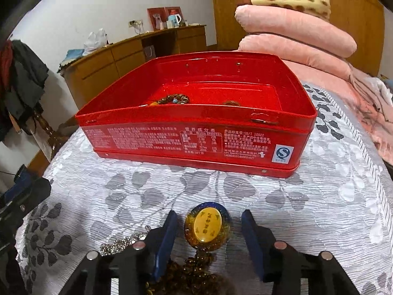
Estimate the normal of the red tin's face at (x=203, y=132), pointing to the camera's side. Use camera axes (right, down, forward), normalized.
x=-0.26, y=0.67, z=-0.70
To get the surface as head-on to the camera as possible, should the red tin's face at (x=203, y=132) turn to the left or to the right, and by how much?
turn it 17° to the right
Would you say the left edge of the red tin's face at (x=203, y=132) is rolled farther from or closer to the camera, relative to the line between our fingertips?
farther from the camera
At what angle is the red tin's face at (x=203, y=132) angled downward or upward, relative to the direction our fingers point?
38° downward
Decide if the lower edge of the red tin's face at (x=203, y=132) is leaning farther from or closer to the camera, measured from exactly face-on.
farther from the camera
